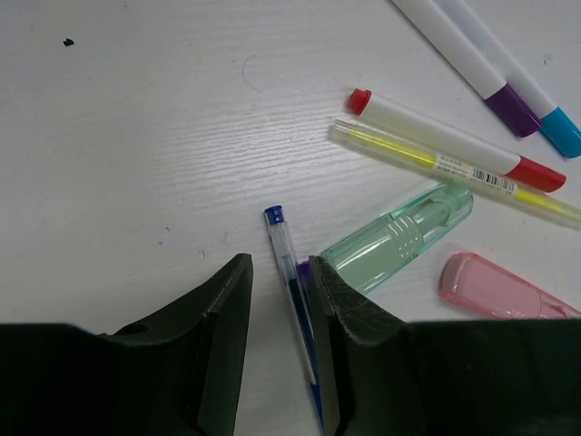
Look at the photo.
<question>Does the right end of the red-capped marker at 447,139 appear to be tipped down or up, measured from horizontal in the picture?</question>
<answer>Down</answer>
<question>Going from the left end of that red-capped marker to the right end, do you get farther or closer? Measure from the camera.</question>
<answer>Farther</answer>
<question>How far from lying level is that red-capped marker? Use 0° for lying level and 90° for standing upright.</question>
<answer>2 deg</answer>
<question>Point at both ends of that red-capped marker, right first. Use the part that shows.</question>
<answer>561,187 and 349,98</answer>
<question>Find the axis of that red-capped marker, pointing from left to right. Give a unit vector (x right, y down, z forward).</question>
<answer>(0.94, 0.34, 0.11)</answer>
